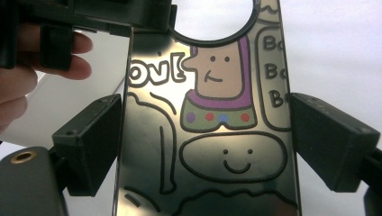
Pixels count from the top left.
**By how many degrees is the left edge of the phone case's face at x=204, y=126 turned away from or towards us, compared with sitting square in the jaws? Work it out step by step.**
Normal (right, down, forward): x=-0.06, y=-0.19, z=-0.98
Line between the fingertips: x=1.00, y=0.01, z=0.01
Result: away by 4 degrees

